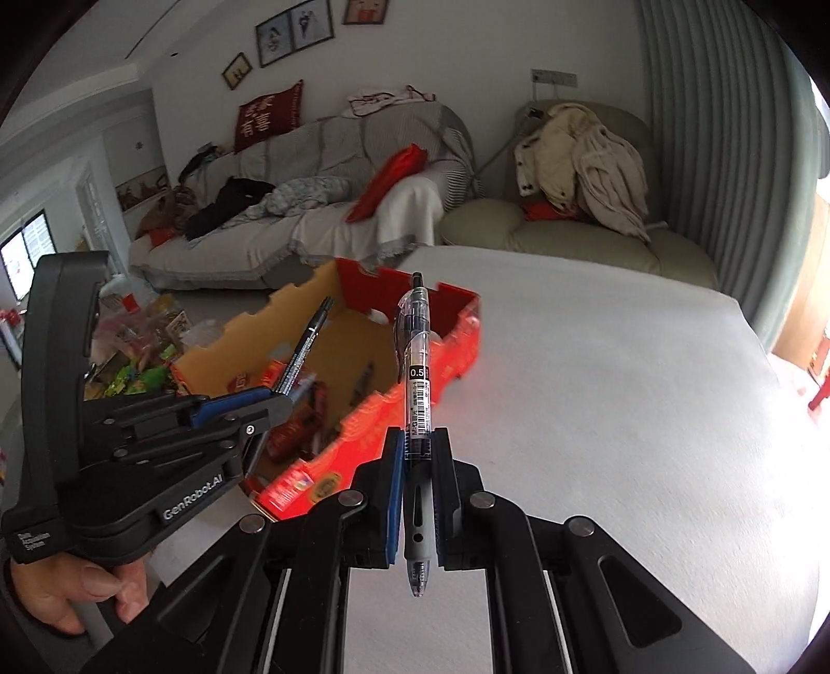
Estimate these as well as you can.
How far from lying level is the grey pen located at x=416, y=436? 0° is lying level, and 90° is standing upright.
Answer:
19 degrees
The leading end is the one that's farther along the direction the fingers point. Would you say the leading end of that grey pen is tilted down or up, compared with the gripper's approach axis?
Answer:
up
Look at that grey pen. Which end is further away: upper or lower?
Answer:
upper
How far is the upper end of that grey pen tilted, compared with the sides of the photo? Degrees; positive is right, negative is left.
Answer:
-1
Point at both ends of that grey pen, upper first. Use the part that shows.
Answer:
x=413, y=273 and x=421, y=596
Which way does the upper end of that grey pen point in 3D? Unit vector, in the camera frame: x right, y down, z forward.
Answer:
[-0.02, -0.84, 0.55]
